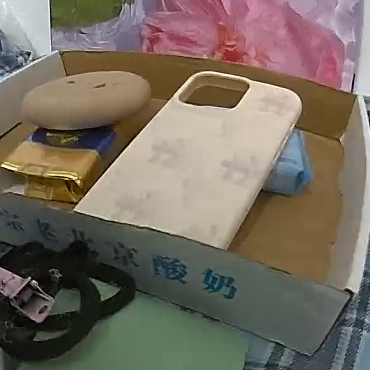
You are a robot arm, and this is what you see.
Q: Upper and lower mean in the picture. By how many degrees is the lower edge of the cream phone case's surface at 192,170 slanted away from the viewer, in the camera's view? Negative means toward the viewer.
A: -46
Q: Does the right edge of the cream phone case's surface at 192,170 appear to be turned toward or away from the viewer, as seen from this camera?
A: toward
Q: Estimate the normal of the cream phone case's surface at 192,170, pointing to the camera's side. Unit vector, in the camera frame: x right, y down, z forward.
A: [-0.11, -0.69, -0.72]
